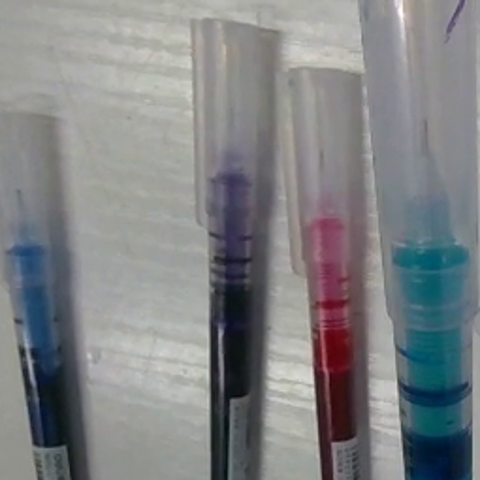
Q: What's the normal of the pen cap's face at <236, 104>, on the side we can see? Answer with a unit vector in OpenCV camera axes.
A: (-0.44, 0.12, -0.89)
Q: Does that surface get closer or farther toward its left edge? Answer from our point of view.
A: farther
